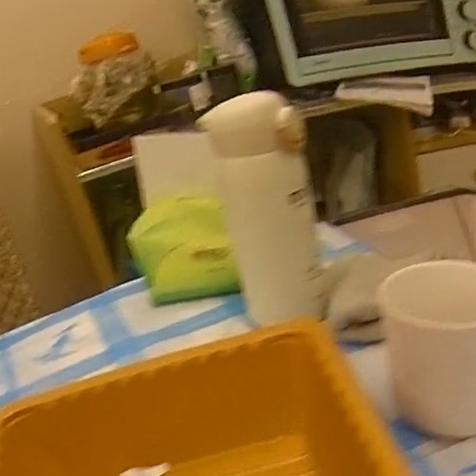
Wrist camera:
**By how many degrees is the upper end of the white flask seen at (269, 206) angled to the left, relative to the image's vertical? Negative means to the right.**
13

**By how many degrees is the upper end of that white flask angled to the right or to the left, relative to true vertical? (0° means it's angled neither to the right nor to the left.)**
to the right by 1°

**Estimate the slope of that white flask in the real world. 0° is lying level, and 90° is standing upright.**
89°

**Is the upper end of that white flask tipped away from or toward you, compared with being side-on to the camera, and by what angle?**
toward me by 19°

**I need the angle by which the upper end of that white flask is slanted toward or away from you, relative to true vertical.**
0°

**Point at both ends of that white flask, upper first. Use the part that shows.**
(241, 94) and (292, 321)

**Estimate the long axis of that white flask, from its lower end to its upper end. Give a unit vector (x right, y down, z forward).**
[-0.21, -0.92, -0.34]

